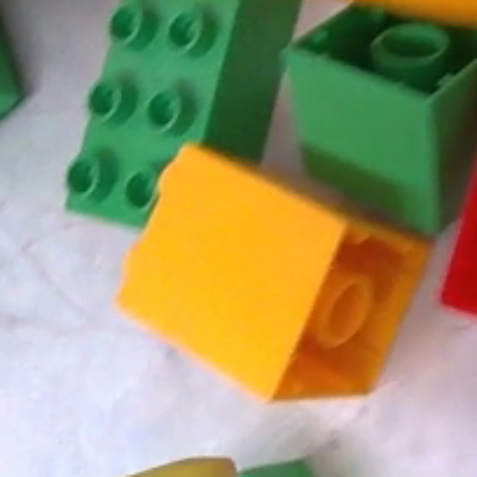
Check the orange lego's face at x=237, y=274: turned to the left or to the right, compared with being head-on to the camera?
Left.

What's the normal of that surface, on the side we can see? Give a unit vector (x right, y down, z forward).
(-0.61, -0.12, -0.78)

